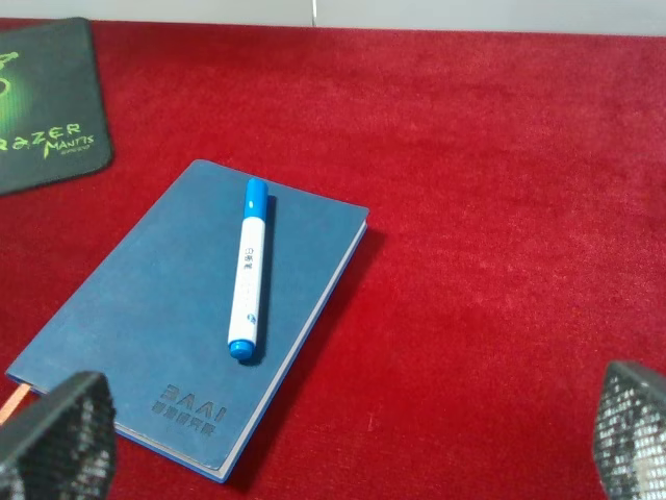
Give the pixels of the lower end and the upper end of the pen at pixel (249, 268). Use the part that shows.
(240, 359) and (258, 178)
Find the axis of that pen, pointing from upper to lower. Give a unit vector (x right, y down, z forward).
x=0.01, y=0.76, z=-0.65
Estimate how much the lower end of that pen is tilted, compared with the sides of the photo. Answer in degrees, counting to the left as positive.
6
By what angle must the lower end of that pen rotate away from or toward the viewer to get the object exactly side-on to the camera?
turn it away from the viewer by 39°
